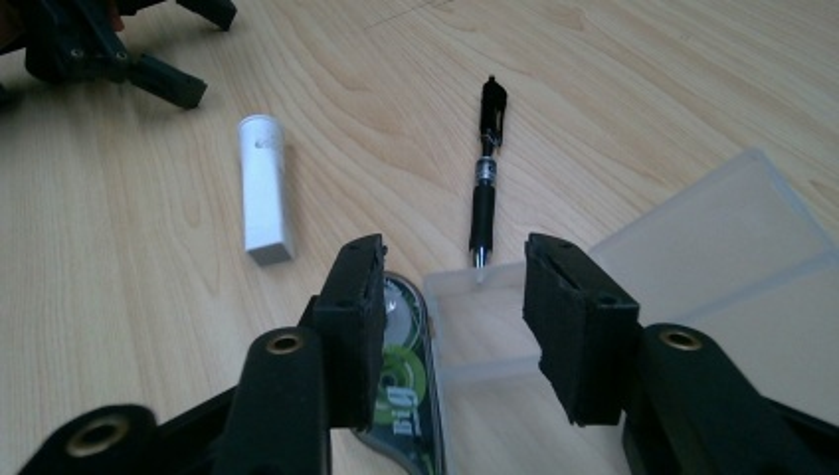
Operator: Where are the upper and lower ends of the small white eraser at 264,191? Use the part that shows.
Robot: 258,115 and 269,264
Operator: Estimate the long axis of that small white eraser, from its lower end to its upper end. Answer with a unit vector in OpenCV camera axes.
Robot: [-0.24, -0.83, 0.49]
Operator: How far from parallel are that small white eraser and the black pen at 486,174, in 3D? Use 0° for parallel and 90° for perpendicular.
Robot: 23°
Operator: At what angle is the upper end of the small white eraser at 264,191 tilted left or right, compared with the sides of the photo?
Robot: 5° left
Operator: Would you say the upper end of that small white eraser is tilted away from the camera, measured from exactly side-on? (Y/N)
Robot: Y
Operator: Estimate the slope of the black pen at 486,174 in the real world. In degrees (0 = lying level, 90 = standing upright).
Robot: 1°
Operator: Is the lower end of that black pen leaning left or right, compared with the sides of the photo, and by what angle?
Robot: 5° left
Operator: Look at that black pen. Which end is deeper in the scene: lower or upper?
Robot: the upper end
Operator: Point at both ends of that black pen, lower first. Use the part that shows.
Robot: 477,266 and 495,76
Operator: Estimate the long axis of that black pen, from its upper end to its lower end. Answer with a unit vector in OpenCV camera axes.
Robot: [-0.16, 0.83, -0.54]
